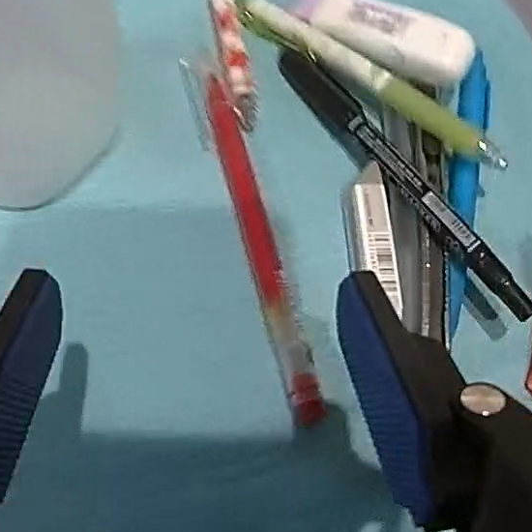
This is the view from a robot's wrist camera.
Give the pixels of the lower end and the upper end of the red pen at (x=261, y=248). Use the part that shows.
(x=312, y=425) and (x=208, y=71)

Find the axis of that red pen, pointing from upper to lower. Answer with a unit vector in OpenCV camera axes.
x=0.26, y=0.90, z=-0.35

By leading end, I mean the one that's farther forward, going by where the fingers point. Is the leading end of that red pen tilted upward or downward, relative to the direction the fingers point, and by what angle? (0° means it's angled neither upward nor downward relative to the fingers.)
up by 39°

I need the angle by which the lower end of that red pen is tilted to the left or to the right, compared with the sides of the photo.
right by 16°

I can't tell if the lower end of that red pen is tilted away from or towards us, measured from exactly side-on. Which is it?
towards

